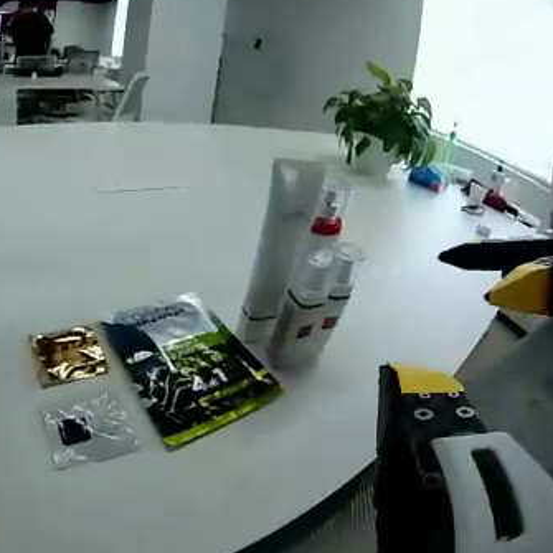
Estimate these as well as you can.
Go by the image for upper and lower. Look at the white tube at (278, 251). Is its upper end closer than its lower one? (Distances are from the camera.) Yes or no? Yes.
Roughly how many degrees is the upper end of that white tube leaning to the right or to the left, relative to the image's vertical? 16° right.
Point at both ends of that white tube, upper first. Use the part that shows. (302, 158) and (248, 343)
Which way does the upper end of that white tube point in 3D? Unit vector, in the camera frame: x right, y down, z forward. x=0.26, y=-0.82, z=-0.51
